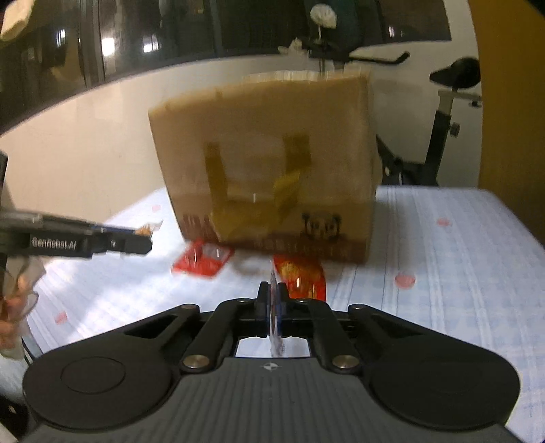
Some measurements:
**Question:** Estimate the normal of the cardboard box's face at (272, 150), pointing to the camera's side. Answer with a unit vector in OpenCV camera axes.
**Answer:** [-0.41, 0.48, -0.78]

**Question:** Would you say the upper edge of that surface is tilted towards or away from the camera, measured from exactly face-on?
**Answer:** towards

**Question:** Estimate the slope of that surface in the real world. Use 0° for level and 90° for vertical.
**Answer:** 89 degrees

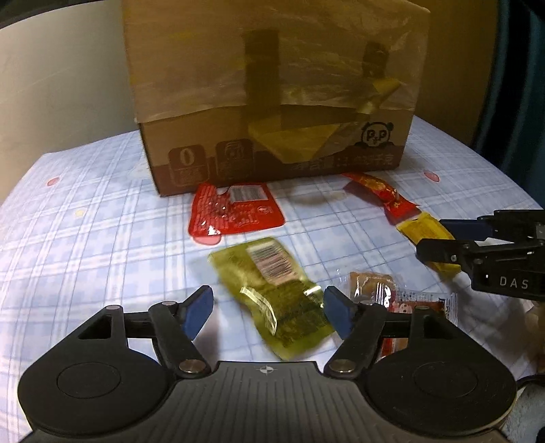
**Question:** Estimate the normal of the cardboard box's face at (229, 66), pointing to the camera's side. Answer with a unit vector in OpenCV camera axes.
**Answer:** [0.24, 0.65, -0.72]

